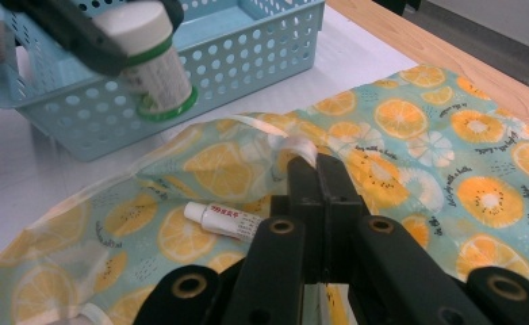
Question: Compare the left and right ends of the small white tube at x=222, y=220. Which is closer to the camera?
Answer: the right end

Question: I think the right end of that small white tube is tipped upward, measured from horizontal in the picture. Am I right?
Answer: no

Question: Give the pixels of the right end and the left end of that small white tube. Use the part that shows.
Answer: x=259, y=231 and x=185, y=208

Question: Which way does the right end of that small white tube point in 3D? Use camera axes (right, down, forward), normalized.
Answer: x=0.92, y=0.23, z=-0.32

